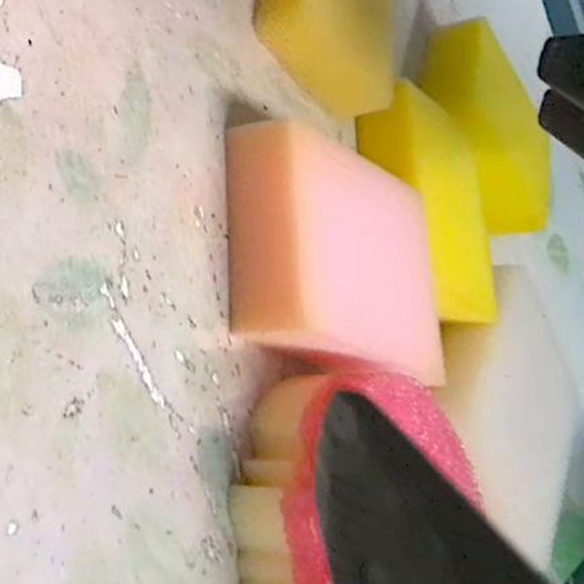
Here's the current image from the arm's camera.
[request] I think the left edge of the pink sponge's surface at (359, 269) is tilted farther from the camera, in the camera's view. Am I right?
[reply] no
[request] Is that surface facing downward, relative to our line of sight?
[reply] no
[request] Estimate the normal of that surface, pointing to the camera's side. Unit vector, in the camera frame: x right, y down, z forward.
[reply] [0.85, -0.09, -0.52]
